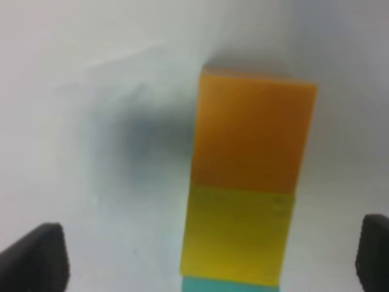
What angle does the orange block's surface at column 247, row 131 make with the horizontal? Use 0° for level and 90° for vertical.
2°
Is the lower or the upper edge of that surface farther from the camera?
the lower edge
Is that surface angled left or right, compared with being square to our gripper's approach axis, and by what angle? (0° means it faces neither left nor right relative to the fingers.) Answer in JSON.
{"direction": "left", "degrees": 4}
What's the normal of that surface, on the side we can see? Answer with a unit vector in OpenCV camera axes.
[-0.03, 0.26, -0.97]
